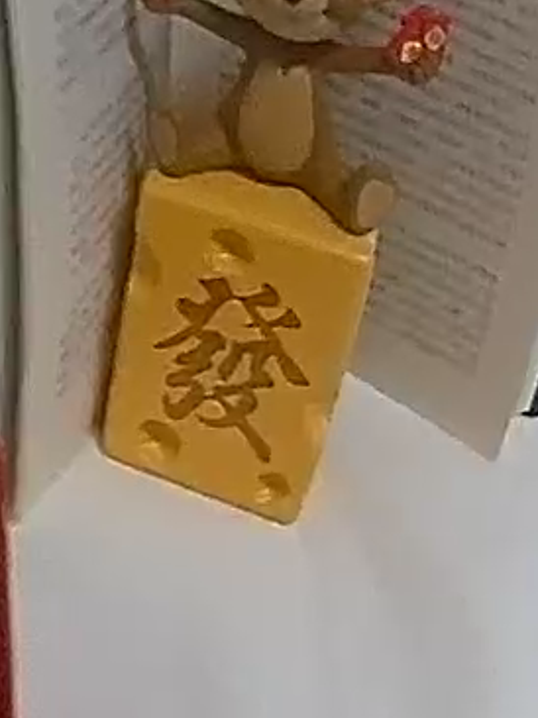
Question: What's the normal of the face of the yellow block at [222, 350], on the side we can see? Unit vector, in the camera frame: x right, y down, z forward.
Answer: [-0.17, 0.49, -0.85]

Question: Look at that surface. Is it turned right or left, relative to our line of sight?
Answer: left

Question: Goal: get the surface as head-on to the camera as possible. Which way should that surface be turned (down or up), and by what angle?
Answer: turn it up by 30°

